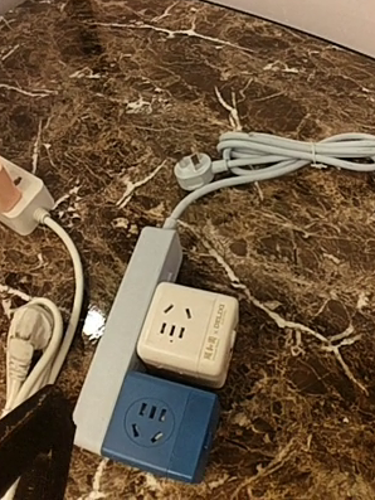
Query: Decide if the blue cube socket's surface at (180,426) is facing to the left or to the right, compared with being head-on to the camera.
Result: Left.
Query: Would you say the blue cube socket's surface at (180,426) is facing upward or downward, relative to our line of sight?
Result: Up.
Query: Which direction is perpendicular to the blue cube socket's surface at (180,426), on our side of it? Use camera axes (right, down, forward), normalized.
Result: [-0.12, -0.53, -0.84]
